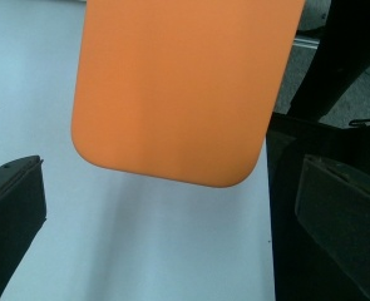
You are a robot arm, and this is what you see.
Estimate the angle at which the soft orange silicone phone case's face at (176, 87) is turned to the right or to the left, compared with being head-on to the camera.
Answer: Right by 7 degrees.
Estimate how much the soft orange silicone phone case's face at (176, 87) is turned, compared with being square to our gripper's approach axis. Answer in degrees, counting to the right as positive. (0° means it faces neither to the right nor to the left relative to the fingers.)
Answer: 0
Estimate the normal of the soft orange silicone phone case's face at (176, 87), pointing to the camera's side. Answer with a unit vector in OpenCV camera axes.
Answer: x=0.14, y=0.24, z=-0.96
